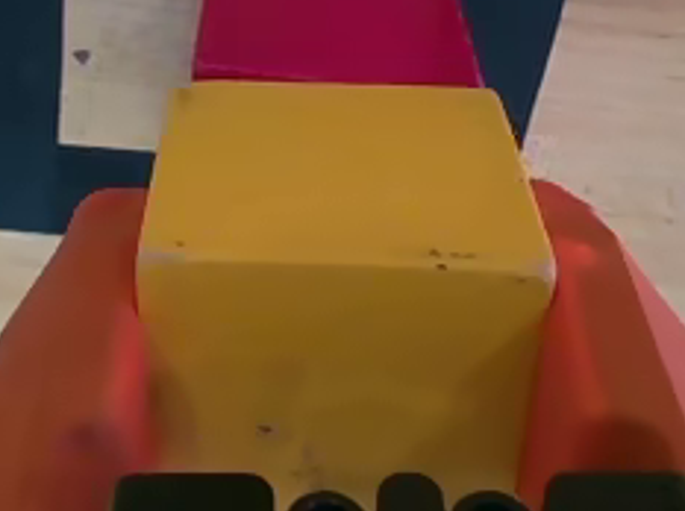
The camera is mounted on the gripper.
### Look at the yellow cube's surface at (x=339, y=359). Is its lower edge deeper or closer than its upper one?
deeper

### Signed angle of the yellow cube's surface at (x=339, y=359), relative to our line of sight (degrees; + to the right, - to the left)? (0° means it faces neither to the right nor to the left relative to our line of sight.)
1

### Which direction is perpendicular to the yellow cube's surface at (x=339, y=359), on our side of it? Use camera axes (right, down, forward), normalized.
(0.02, 0.59, -0.81)

